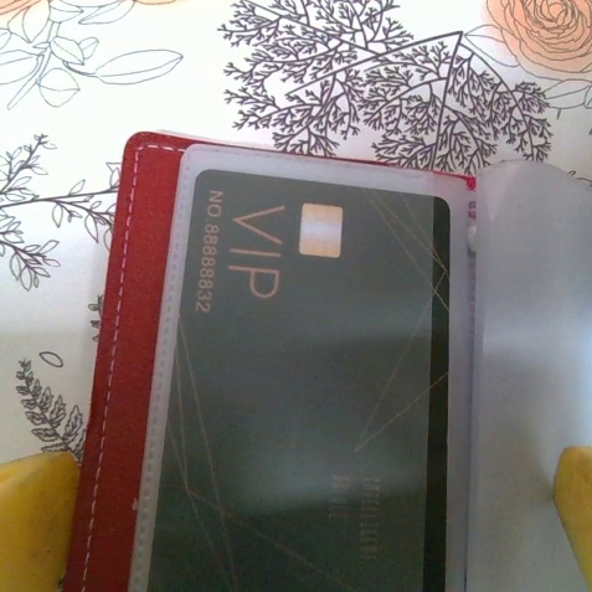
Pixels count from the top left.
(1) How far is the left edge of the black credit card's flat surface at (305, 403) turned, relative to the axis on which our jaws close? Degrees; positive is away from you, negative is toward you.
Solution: -5
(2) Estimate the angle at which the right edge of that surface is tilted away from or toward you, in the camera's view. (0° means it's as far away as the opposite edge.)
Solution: away from me by 4 deg
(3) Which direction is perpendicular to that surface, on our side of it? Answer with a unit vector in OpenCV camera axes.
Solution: (0.05, -0.18, -0.98)
